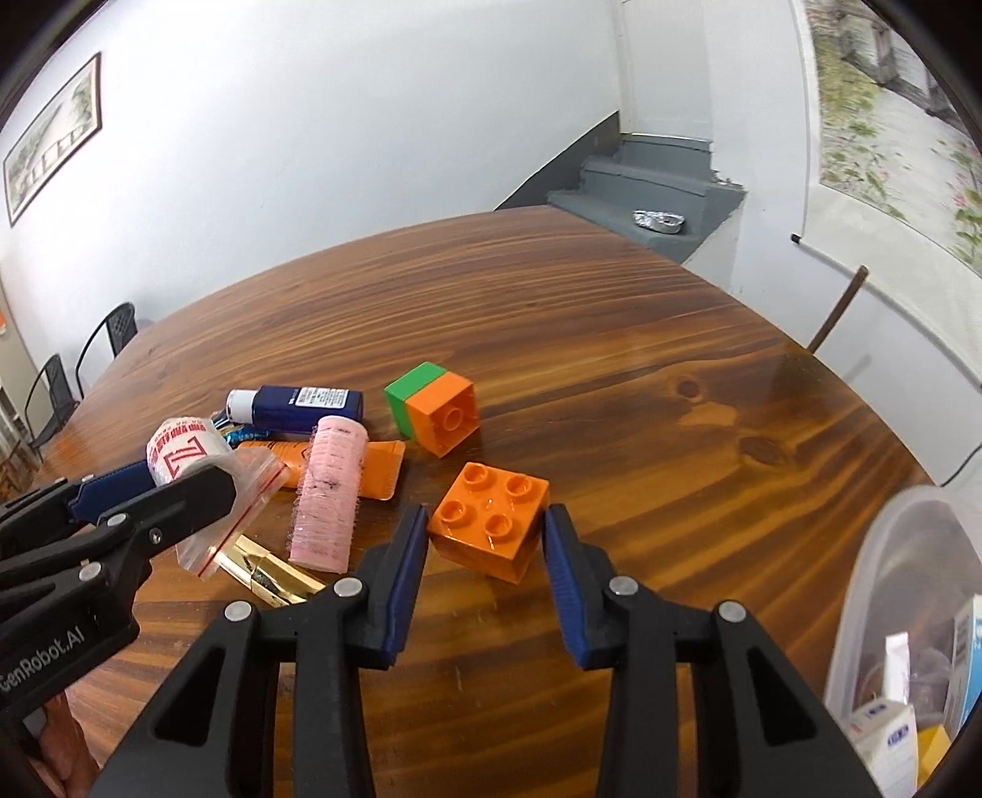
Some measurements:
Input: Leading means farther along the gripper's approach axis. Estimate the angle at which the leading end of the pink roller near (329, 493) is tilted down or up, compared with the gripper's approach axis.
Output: 45 degrees up
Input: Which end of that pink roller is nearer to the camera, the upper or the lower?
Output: the lower end
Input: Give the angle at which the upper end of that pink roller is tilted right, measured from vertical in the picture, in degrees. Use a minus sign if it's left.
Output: 10
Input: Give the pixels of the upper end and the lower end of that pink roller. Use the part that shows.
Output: (344, 417) and (317, 570)
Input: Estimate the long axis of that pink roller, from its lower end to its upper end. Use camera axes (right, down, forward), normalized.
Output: x=0.01, y=-0.83, z=0.55
